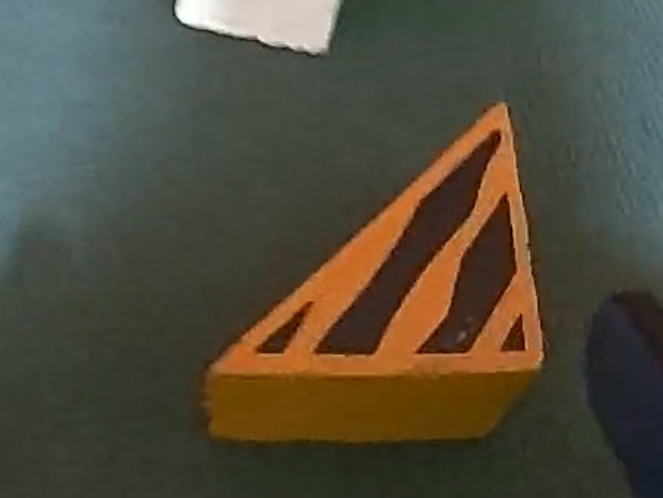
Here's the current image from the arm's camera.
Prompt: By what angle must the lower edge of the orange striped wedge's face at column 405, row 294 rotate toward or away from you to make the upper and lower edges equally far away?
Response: turn it 25 degrees away from me

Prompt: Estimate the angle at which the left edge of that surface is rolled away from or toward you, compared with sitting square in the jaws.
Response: 2 degrees toward

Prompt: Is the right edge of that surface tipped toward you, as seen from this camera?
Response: nope

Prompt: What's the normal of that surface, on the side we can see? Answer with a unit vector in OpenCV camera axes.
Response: (0.09, -0.47, -0.88)

